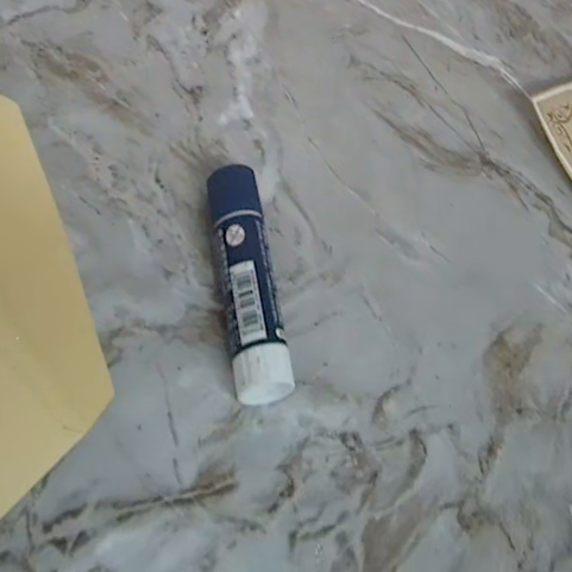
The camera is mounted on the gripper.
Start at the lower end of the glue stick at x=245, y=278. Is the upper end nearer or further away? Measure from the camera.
Further away.

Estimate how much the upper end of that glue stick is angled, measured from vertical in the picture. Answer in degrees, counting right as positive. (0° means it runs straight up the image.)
-9

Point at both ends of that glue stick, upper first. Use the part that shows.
x=228, y=164 and x=264, y=404

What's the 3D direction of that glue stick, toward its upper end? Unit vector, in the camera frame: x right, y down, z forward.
[-0.19, -0.90, 0.38]

